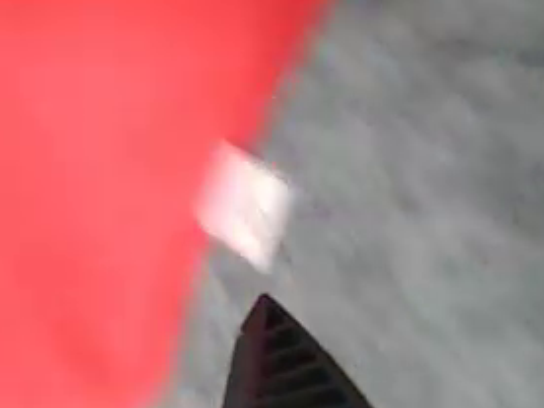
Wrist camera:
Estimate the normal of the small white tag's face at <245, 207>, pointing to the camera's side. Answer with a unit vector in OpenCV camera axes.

[0.16, 0.29, -0.94]

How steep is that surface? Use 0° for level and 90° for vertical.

1 degree

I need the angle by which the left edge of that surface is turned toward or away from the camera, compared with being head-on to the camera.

toward the camera by 8 degrees

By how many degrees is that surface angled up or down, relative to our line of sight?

down by 17 degrees

